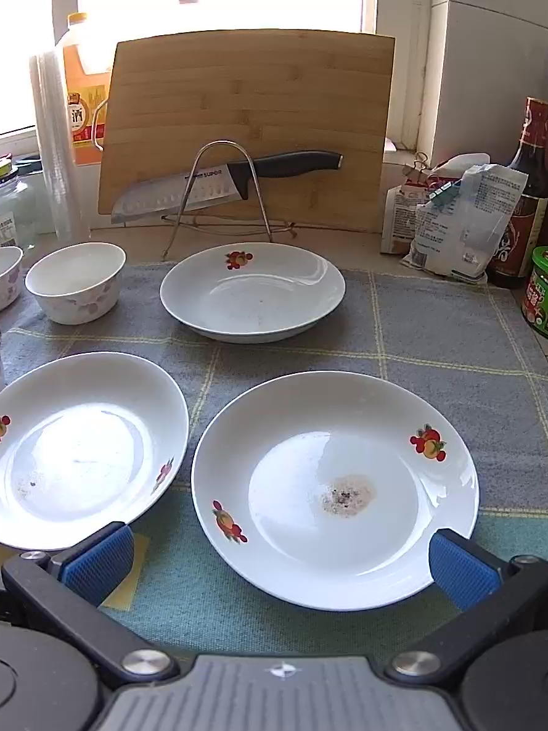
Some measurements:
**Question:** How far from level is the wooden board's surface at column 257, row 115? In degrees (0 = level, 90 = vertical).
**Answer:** 68 degrees.

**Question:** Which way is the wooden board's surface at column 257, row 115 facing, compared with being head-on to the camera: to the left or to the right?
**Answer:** Left.

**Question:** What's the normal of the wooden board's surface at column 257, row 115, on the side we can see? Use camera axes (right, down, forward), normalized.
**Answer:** [-0.19, 0.30, -0.94]

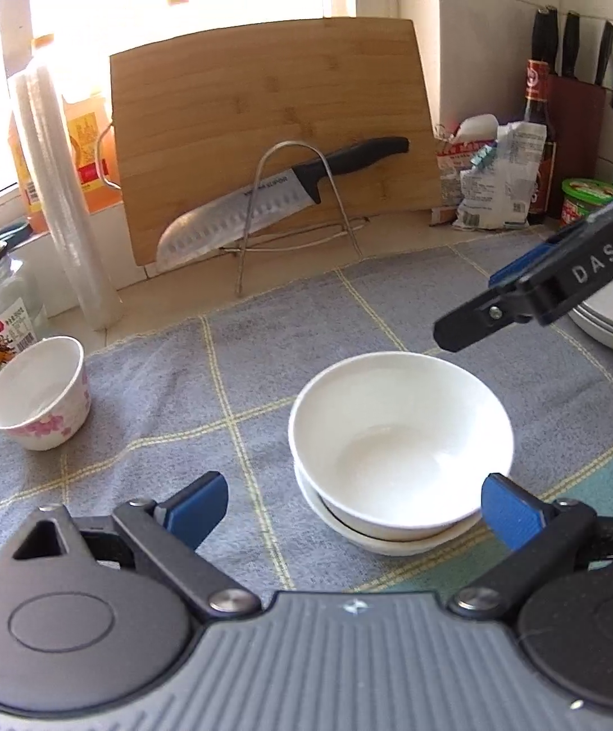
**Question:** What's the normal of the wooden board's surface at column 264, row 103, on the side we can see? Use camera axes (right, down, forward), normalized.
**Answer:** [0.19, 0.30, -0.93]

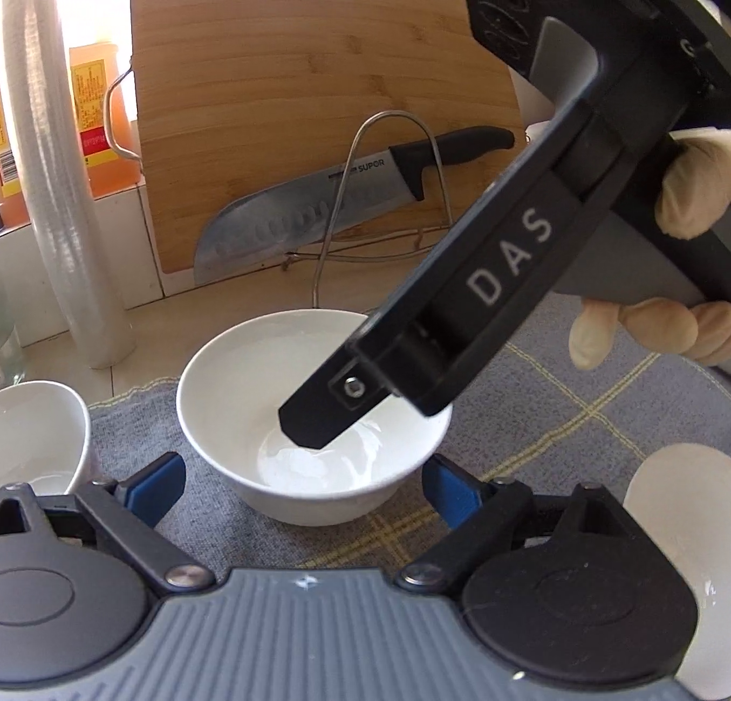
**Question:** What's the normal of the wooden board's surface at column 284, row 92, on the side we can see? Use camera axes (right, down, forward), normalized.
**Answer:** [0.41, 0.20, -0.89]

